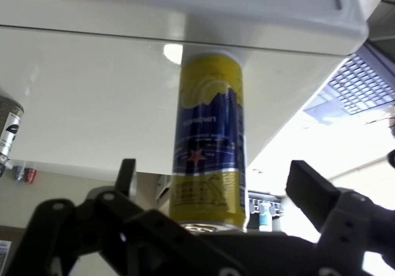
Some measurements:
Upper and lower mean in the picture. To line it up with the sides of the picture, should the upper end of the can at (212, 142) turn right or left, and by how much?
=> turn it left by 1°
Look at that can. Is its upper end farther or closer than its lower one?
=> farther
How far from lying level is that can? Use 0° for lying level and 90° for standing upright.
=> 89°
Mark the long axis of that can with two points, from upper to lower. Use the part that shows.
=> (214, 52) and (210, 233)
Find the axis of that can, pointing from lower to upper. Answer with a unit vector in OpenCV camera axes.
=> [0.04, -0.90, 0.43]
